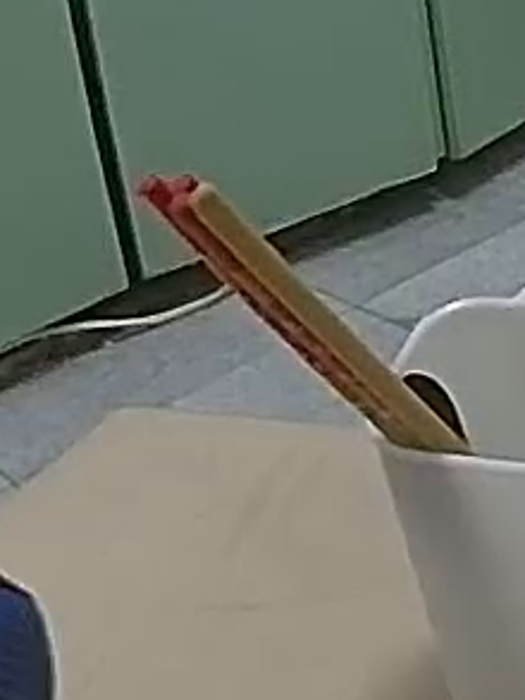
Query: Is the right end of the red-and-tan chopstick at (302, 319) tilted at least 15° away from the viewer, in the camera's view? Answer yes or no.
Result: Yes
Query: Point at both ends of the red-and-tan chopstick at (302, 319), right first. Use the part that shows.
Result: (452, 465) and (156, 170)
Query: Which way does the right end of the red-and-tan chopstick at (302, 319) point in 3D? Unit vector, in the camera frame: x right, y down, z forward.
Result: x=0.61, y=0.58, z=0.55
